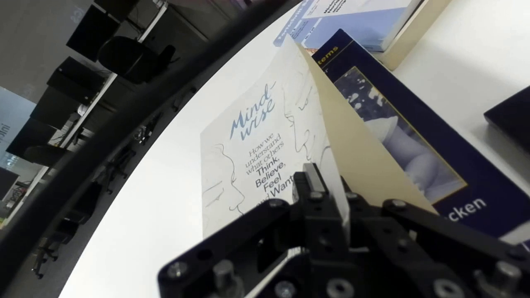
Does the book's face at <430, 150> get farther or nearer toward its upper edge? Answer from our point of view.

Farther

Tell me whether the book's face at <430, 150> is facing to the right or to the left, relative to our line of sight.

Left

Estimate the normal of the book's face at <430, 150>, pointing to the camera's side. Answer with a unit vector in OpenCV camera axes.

x=-0.68, y=-0.47, z=-0.56

